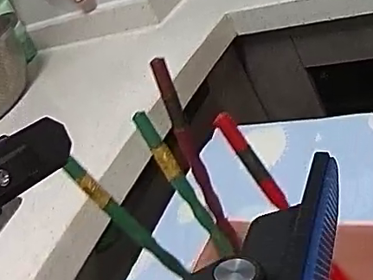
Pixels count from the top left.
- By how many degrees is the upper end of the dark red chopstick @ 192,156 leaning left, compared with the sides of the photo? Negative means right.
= 23
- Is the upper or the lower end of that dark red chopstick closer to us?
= Upper.
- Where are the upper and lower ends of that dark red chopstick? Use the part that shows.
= 154,58 and 235,252
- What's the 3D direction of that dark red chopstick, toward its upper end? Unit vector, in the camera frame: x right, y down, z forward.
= x=-0.37, y=-0.91, z=-0.19
